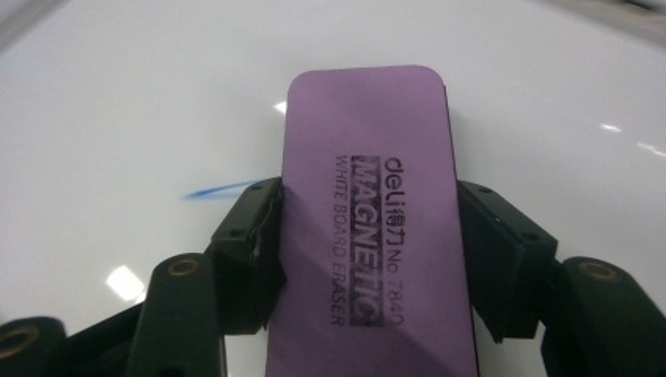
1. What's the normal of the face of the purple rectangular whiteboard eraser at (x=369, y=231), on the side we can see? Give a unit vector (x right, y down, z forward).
(-0.10, -0.30, -0.95)
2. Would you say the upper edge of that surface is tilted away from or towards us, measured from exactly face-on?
Away.
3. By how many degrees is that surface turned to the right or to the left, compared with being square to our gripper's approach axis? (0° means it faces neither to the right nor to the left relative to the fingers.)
8° left.
